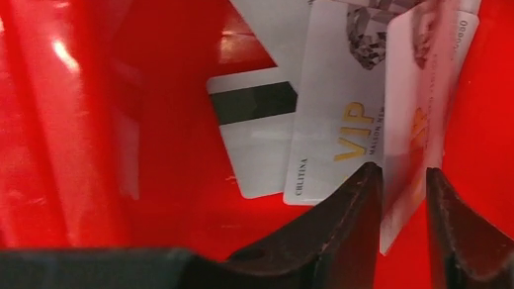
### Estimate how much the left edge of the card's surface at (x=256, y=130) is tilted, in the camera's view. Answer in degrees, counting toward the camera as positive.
-6

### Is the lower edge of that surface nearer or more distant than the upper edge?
more distant

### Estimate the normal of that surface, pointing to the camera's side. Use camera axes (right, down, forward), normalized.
[-0.09, 0.52, -0.85]

